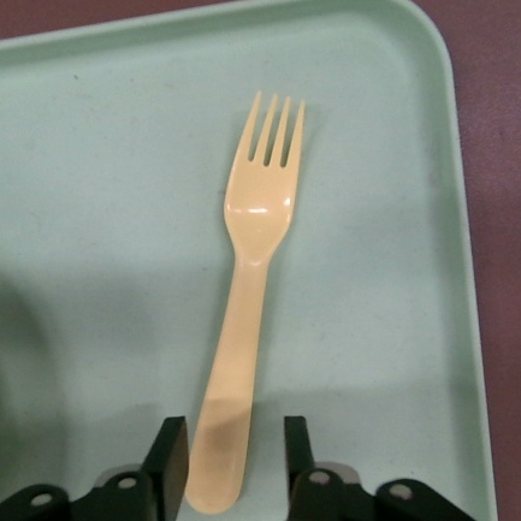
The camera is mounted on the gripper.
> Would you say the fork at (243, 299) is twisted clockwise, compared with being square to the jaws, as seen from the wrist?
Yes.
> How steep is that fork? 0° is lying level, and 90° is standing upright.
1°.
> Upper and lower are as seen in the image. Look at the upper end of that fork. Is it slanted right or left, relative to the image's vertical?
Right.
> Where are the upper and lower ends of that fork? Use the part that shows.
(276, 95) and (208, 513)
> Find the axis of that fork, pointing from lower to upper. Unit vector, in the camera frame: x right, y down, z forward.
[0.16, -0.98, -0.06]
